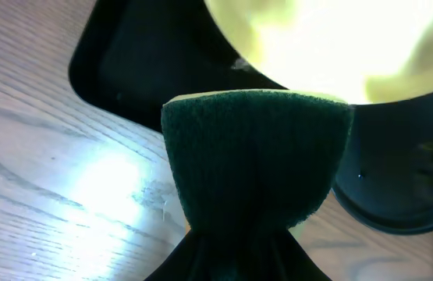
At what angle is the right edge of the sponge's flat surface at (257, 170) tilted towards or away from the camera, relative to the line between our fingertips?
away from the camera by 5 degrees
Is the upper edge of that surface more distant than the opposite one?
nope
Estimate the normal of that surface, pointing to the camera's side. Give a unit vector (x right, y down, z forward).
[0.00, 0.18, -0.98]
